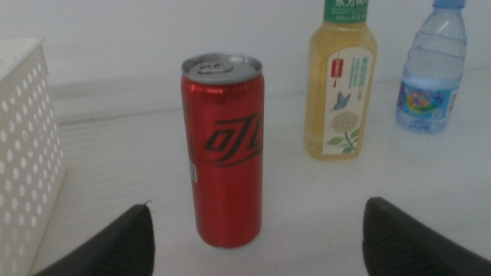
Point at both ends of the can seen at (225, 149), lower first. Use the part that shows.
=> (229, 248) and (220, 52)
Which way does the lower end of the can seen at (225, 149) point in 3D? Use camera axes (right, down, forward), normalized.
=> [0.01, 0.84, 0.54]
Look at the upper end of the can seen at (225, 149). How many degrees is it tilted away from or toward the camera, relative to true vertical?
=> toward by 2°
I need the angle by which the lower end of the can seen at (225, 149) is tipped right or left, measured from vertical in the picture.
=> right by 3°
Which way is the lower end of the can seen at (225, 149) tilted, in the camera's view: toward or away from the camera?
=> away
